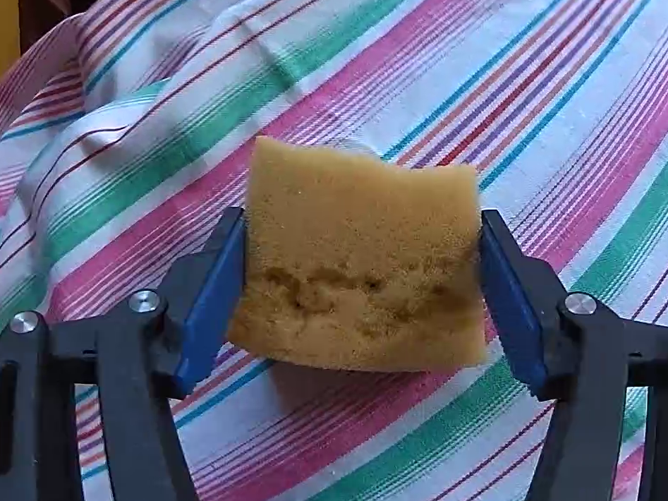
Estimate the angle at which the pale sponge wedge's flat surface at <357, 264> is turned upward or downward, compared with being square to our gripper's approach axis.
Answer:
31° up.
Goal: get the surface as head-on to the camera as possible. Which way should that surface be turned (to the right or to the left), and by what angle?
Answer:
0°.
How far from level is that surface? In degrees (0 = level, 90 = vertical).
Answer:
14°.
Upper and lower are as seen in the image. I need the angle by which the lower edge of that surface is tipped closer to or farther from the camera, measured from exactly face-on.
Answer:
6° farther.
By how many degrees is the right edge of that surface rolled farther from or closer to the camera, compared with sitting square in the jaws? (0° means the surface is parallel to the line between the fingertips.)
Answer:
1° closer.
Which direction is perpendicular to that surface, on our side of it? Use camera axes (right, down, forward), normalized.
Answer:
[-0.06, 0.06, -1.00]
